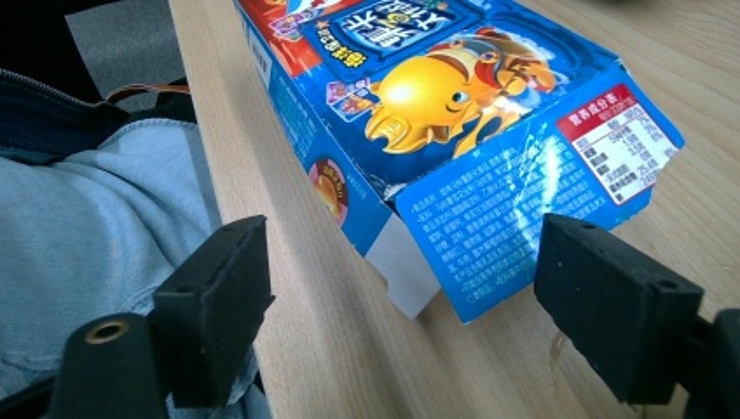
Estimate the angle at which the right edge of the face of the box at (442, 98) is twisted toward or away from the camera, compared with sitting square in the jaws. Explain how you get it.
Normal (right, down, forward): [-0.18, -0.49, -0.85]
Line between the fingertips: [1.00, 0.01, 0.01]
Result: Toward by 11 deg.
